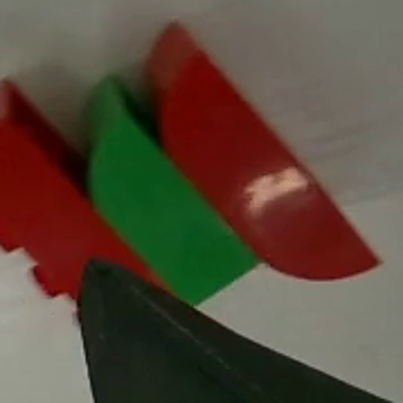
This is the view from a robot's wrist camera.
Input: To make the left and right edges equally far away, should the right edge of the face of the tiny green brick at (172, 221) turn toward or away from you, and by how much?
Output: Turn it 10° toward me
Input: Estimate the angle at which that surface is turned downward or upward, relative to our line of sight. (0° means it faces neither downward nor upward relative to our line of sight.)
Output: 21° down
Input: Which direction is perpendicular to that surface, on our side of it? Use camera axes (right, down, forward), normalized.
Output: (0.19, 0.34, -0.92)
